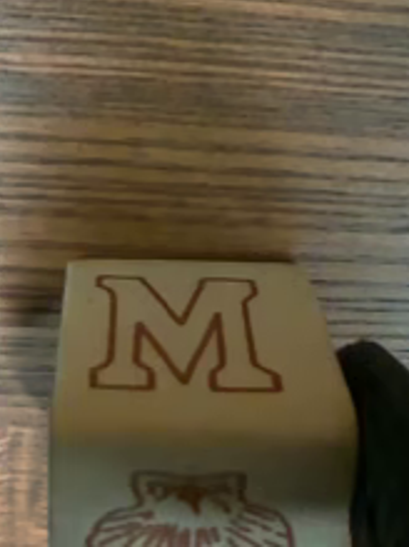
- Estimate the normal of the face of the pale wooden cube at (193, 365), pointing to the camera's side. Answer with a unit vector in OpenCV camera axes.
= x=0.07, y=-0.80, z=-0.60
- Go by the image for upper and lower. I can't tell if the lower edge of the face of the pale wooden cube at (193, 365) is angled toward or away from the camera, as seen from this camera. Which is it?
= toward the camera
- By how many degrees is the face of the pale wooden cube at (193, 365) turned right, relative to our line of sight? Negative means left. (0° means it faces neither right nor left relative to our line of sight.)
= 5
